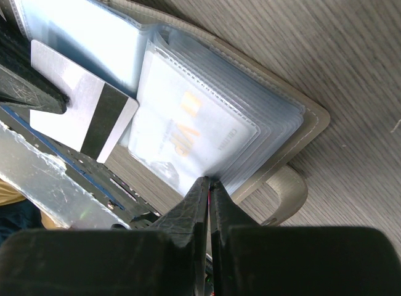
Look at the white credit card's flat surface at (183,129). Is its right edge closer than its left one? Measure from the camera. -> yes
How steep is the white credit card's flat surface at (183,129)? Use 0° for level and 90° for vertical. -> 4 deg
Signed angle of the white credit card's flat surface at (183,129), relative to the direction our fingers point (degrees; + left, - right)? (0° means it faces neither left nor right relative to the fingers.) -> 31
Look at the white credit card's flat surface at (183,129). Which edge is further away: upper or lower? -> lower
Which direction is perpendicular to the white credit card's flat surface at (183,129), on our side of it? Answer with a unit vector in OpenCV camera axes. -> x=-0.54, y=0.61, z=-0.57
